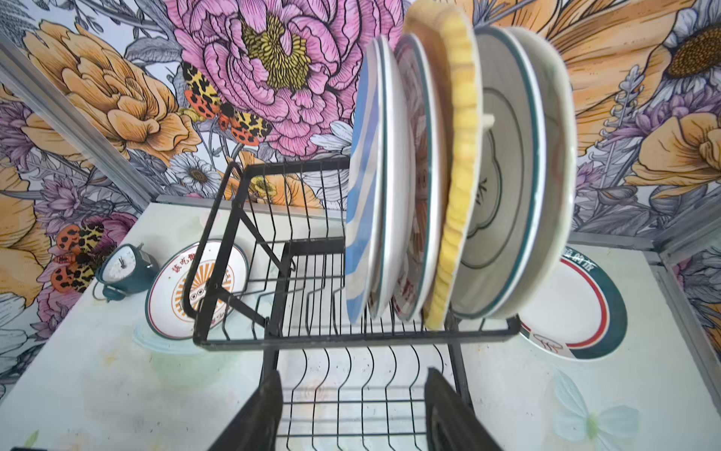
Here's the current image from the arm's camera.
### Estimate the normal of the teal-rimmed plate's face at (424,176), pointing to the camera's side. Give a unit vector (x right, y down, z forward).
x=-1.00, y=0.03, z=-0.06

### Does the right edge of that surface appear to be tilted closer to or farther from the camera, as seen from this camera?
Closer

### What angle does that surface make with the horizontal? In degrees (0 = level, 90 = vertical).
85°

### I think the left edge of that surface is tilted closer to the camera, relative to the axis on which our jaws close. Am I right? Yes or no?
No

